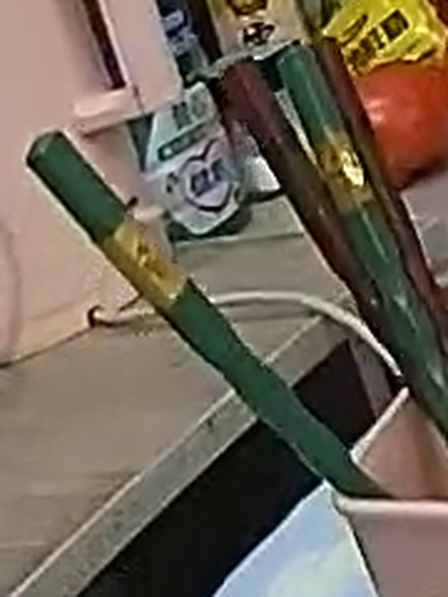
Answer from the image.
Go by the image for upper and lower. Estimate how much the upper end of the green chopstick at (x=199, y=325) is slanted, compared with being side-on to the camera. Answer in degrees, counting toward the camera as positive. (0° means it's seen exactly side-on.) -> 22
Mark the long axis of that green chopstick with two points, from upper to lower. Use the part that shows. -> (x=35, y=138) and (x=373, y=505)
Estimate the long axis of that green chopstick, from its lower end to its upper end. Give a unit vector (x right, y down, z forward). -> x=-0.64, y=-0.67, z=-0.37
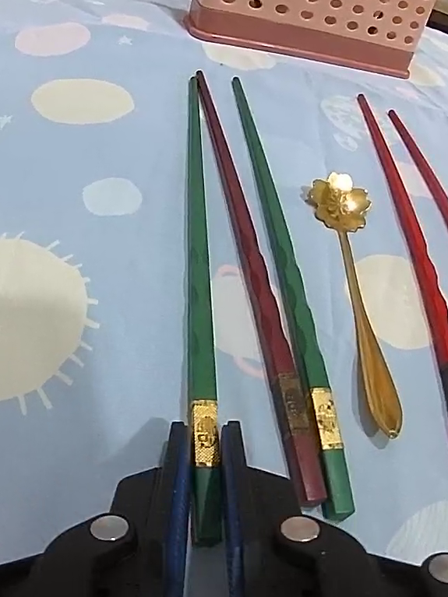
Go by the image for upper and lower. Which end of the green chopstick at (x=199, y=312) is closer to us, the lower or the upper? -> Lower
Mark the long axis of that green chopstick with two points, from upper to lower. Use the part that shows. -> (x=192, y=77) and (x=208, y=546)
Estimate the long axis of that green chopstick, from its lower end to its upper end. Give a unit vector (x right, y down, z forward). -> x=-0.06, y=-0.78, z=0.62
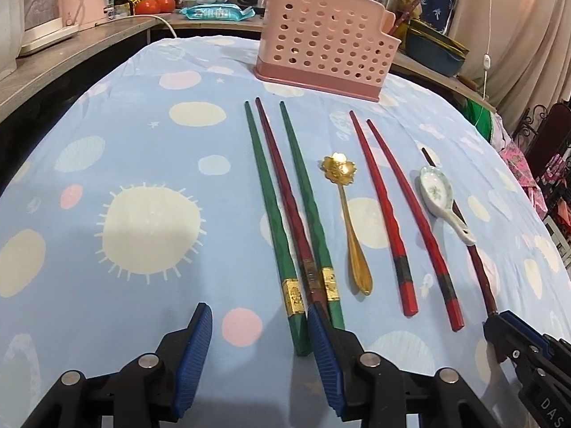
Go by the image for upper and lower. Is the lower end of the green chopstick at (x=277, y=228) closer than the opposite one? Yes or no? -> Yes
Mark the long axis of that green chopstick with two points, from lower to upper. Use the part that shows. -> (x=305, y=355) and (x=246, y=101)
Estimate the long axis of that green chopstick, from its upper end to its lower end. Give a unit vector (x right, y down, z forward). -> x=0.20, y=0.75, z=-0.63
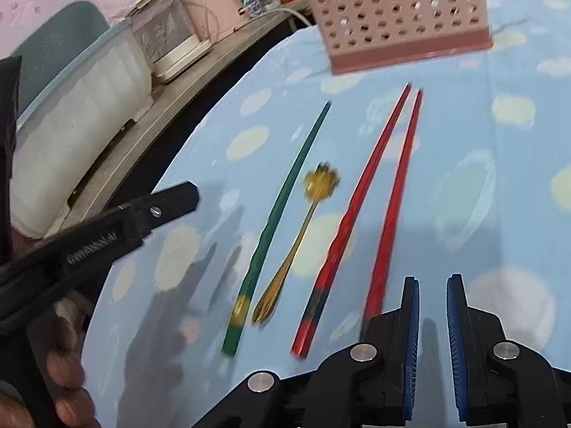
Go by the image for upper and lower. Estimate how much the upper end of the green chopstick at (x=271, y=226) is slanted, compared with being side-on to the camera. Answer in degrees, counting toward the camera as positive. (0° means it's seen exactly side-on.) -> -35
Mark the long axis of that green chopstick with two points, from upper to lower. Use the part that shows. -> (x=330, y=101) and (x=227, y=355)
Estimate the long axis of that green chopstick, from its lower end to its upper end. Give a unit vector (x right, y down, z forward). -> x=0.33, y=-0.78, z=0.53
